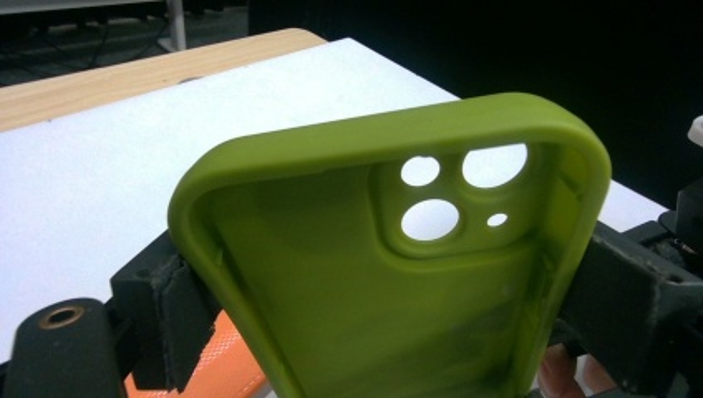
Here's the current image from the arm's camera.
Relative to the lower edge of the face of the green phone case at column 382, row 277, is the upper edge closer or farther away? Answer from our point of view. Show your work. Normal (right, down, forward): (0.08, 0.48, -0.87)
Result: closer
